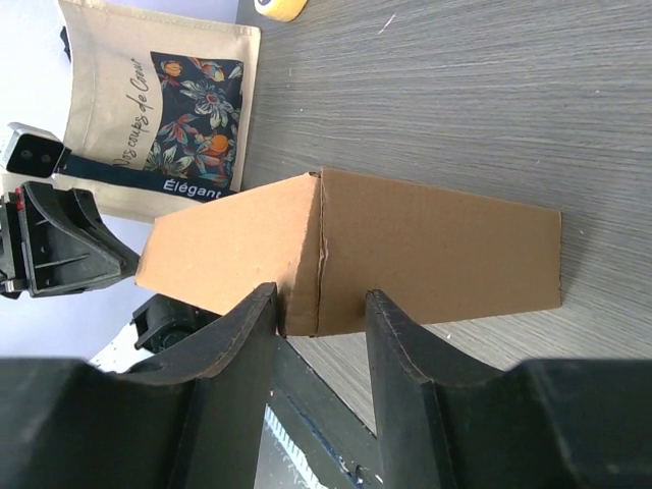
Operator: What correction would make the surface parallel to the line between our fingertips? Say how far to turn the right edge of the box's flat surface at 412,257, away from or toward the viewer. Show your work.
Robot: Normal (right, down, forward): x=0.55, y=0.01, z=-0.83
Line between the fingertips: x=1.00, y=0.01, z=0.00
Result: turn it toward the viewer by 34 deg
